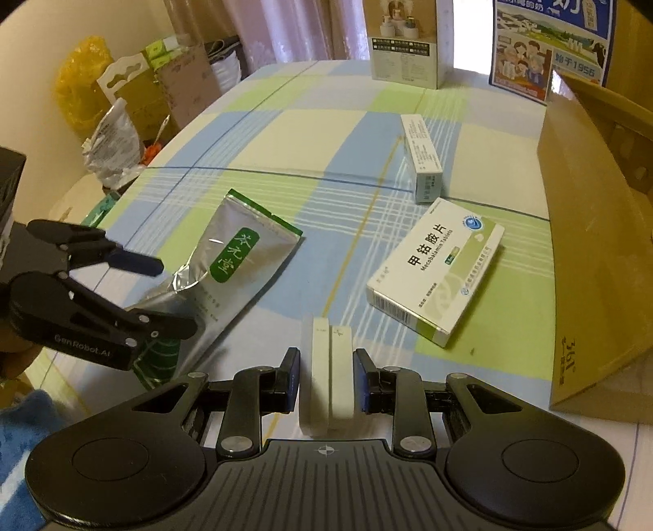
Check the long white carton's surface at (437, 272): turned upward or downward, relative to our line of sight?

upward

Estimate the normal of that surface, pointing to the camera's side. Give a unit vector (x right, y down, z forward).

[-0.16, -0.61, -0.78]

